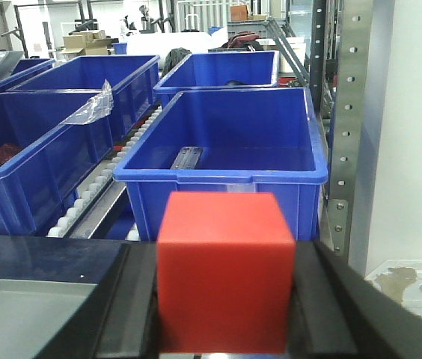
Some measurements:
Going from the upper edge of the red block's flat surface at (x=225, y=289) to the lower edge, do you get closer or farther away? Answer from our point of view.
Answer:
Farther away.
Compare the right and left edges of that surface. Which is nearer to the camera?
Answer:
Left.
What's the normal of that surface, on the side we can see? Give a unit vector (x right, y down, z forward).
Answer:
(0.09, 0.49, -0.87)
